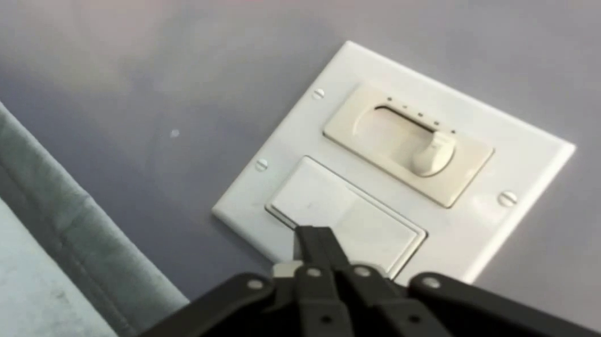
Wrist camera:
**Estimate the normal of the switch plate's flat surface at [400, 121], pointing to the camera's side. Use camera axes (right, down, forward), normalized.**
x=-0.18, y=-0.37, z=-0.91

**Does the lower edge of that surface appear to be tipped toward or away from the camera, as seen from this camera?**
toward

